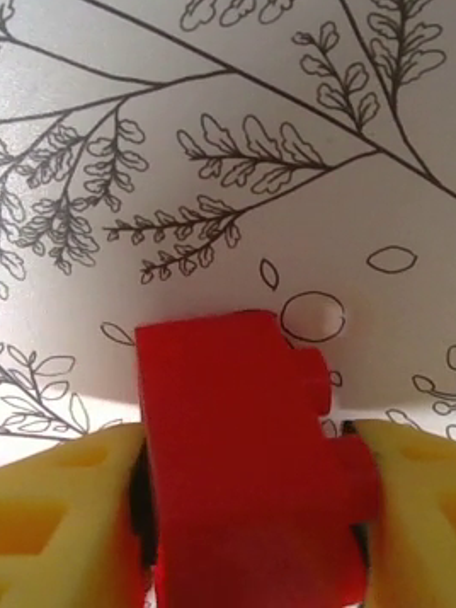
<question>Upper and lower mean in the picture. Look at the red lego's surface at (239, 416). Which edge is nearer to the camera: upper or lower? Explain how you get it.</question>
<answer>Normal (right, down, forward): x=-0.07, y=-0.76, z=-0.64
Result: Lower</answer>
